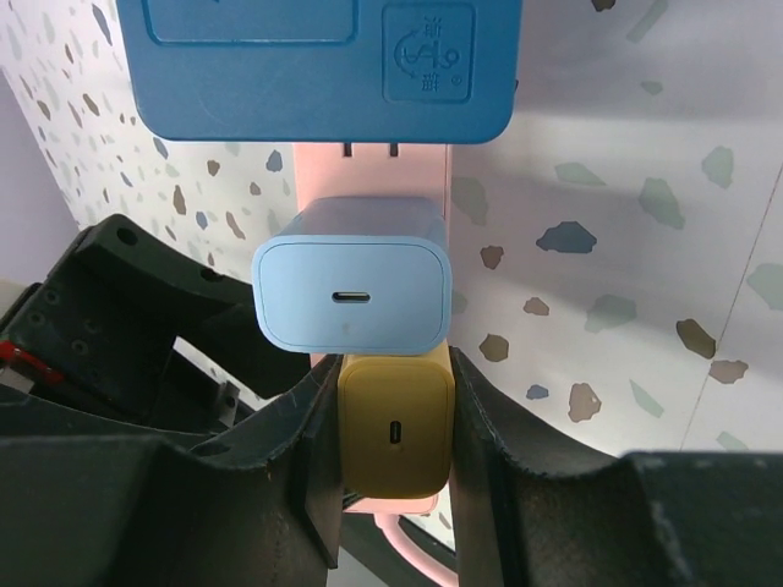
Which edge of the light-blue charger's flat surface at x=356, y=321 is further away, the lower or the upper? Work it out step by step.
Normal (right, down, forward): [-0.09, 0.36, -0.93]
Result: Lower.
